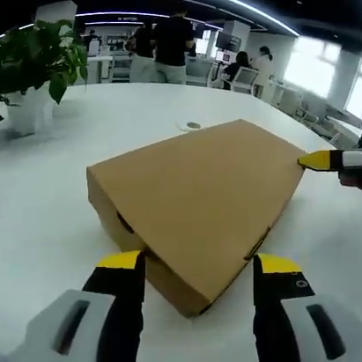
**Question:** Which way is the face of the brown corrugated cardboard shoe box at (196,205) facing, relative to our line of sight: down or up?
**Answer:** Up.

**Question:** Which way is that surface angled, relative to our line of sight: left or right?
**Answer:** Right.

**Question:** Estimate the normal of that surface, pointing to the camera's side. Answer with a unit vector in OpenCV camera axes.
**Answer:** x=0.09, y=-0.75, z=-0.66

